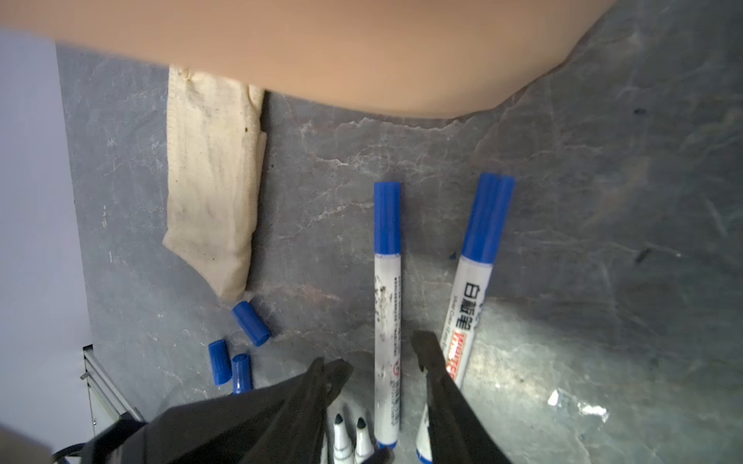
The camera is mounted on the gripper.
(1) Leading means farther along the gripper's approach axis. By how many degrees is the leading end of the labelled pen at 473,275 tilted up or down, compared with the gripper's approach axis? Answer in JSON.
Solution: {"direction": "up", "degrees": 74}
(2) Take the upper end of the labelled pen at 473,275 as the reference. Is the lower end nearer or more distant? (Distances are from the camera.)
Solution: More distant
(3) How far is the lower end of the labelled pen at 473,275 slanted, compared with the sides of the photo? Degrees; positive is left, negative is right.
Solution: 14
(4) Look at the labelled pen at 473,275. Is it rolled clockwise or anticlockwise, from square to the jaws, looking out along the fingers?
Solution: Clockwise
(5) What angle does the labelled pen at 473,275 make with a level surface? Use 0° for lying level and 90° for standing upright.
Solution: 3°
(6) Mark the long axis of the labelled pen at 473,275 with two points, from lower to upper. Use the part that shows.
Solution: 446,381 and 499,174
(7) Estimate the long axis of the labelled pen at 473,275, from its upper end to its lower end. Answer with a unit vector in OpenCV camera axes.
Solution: x=-0.18, y=0.96, z=0.22
